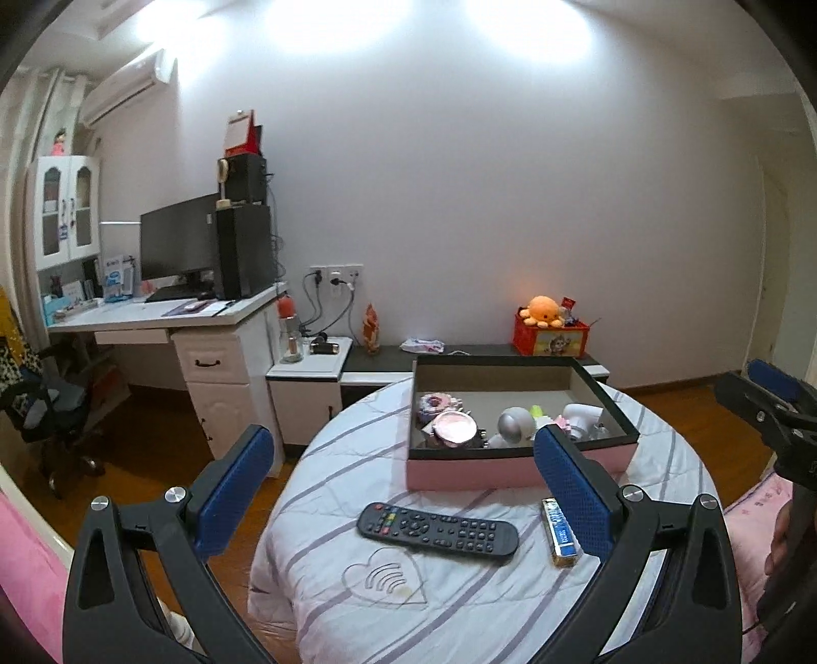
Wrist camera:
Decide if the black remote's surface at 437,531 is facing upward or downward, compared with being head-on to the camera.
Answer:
Up
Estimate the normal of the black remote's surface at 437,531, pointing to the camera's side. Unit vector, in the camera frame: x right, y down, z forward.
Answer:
[-0.02, -0.94, -0.33]
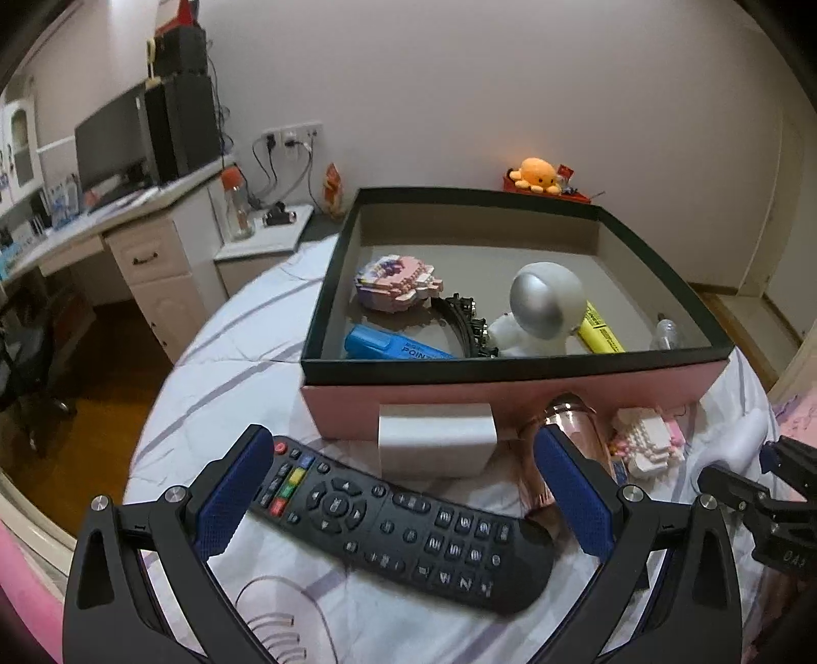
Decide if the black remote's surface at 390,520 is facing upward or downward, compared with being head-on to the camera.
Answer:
Up
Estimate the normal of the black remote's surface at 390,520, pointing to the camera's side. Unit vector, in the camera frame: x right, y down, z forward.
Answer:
[0.00, -0.76, -0.65]
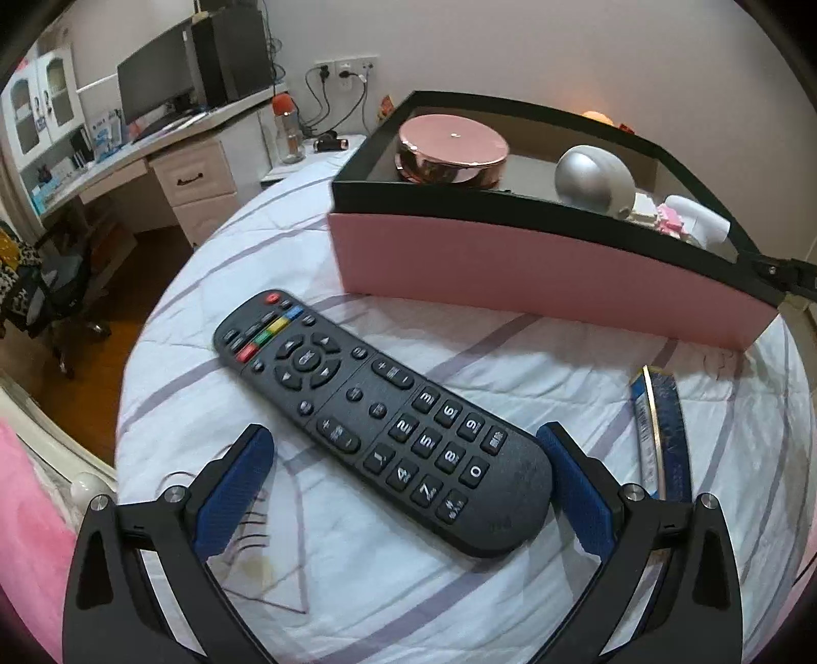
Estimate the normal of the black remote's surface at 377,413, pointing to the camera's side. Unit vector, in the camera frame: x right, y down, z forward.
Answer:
[-0.02, -0.62, -0.79]
